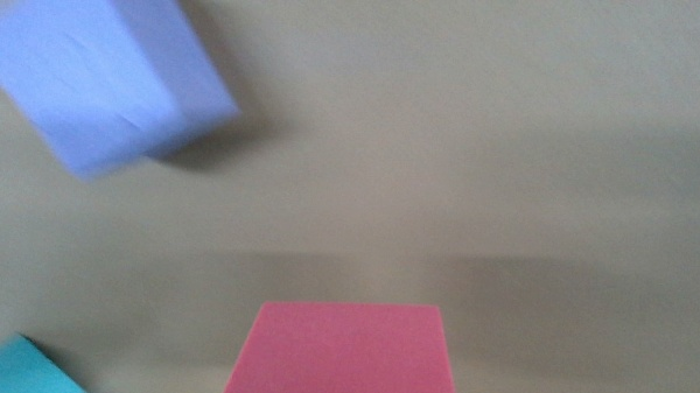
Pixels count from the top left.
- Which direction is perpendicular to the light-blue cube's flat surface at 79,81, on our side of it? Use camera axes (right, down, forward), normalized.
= [-0.12, 0.26, -0.96]
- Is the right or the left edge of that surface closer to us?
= the right edge
